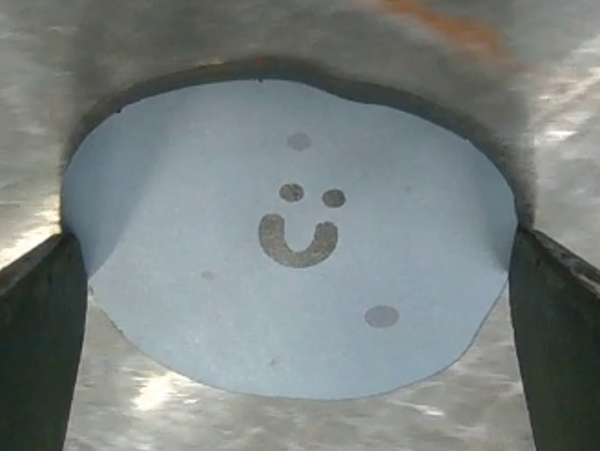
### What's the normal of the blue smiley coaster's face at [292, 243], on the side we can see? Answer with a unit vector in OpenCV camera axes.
x=-0.02, y=0.67, z=-0.75

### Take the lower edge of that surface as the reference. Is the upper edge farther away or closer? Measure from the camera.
Closer

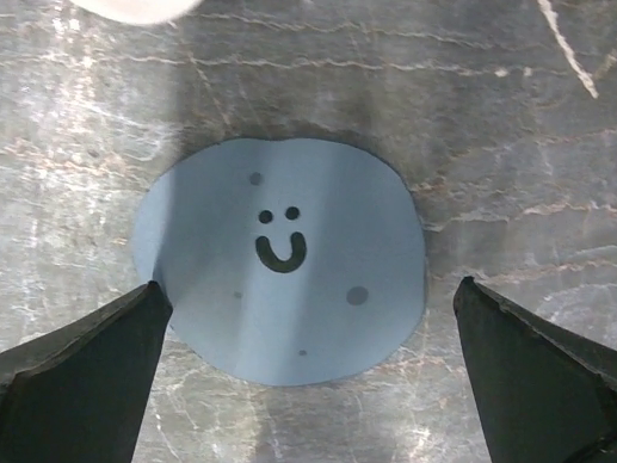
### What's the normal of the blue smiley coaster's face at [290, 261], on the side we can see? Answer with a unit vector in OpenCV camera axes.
x=0.05, y=0.41, z=-0.91

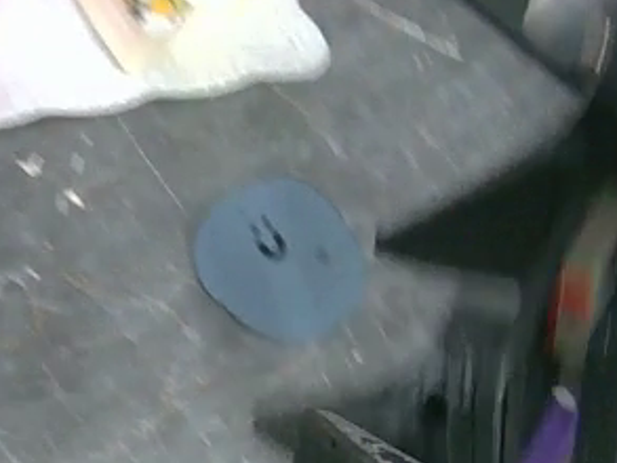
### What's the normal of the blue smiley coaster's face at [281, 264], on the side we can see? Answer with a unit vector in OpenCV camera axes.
x=0.48, y=-0.28, z=-0.83

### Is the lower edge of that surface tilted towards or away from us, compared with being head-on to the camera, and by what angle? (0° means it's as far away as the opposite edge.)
Towards by 17 deg

